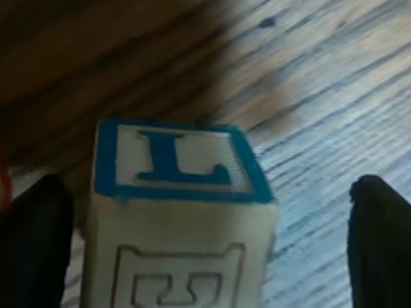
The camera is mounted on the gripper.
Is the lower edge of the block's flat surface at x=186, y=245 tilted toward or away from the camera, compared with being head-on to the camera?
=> Away.
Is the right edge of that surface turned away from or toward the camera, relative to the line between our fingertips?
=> Away.
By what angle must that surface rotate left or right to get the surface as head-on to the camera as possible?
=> Turn it left by 8 degrees.
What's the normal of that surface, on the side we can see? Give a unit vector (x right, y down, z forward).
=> (0.15, 0.45, -0.88)
